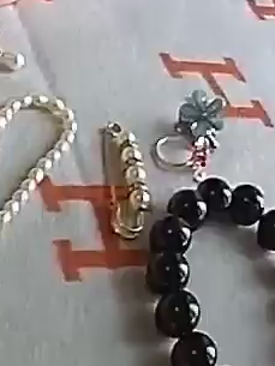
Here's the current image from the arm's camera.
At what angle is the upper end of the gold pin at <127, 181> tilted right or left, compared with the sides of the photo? 7 deg left
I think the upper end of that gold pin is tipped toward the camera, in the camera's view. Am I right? no
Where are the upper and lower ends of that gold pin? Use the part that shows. <118, 121> and <133, 240>
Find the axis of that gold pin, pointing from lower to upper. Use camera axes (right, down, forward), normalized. [-0.11, -0.76, 0.64]
